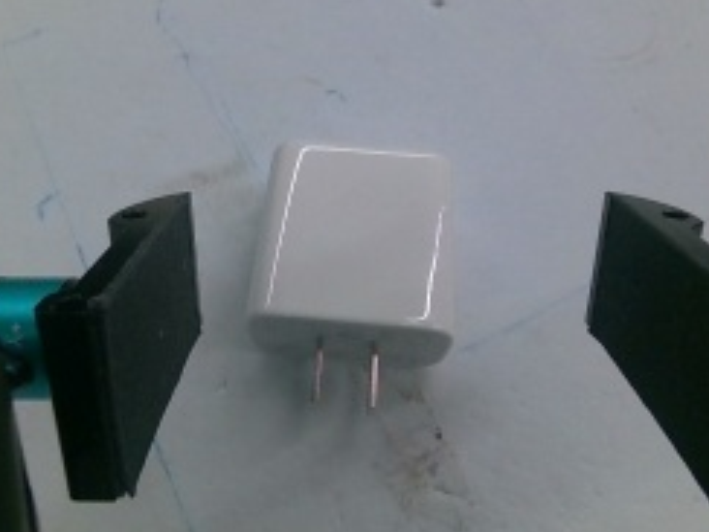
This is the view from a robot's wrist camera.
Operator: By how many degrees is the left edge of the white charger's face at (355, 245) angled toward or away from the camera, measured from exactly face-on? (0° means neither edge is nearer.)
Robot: 4° toward.
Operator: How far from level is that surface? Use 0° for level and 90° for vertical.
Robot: 2°.
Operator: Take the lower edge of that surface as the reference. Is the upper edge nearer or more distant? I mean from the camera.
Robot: More distant.
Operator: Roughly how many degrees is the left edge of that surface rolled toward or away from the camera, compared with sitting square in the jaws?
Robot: 2° toward.
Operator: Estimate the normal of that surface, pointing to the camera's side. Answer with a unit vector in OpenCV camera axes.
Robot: [0.05, -0.47, -0.88]
